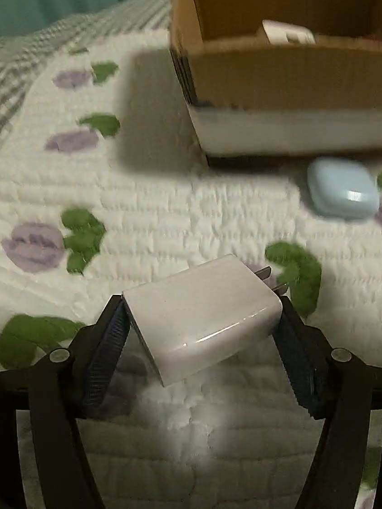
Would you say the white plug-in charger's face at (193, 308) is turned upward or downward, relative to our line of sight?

up

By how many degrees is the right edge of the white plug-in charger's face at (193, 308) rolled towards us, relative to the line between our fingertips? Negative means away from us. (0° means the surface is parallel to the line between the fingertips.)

1

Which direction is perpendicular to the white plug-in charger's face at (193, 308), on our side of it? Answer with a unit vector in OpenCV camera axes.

(-0.03, -0.74, -0.67)

